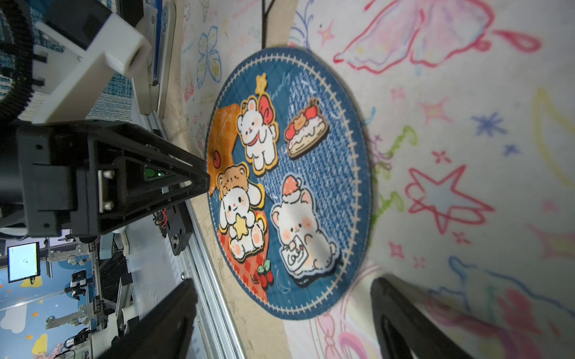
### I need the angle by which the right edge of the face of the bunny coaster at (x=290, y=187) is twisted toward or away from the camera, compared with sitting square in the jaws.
45° toward

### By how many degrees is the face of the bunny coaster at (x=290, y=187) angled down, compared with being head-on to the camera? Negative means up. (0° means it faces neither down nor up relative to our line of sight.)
7

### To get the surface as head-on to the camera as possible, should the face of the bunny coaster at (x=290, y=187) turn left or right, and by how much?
turn it 43° right

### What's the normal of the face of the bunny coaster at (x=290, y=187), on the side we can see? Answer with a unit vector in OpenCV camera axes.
[-0.70, 0.06, -0.72]

